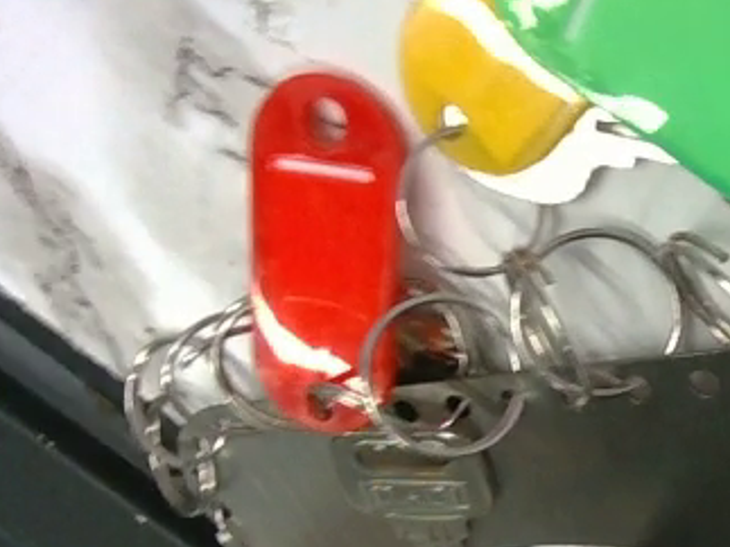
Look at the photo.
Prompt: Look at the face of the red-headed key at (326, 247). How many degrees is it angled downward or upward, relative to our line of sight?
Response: 8 degrees downward

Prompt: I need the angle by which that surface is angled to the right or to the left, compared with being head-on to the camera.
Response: 27 degrees to the left

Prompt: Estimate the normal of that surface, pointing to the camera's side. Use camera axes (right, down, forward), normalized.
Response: [-0.42, 0.14, -0.89]

